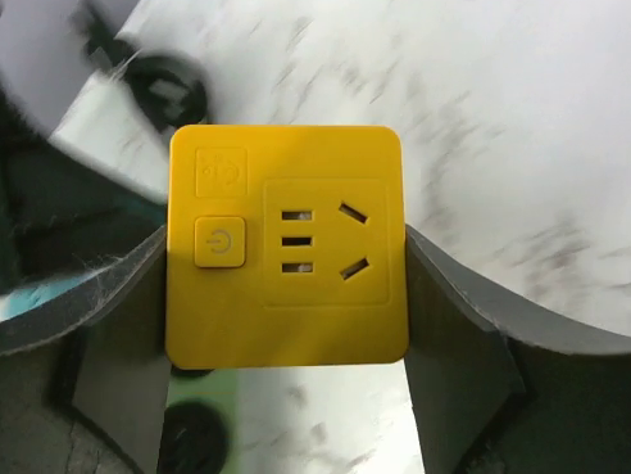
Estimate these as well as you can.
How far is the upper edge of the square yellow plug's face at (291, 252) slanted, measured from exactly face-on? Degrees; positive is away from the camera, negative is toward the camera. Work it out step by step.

Normal (right, down, forward): [0.08, -0.07, -0.99]
Result: 2

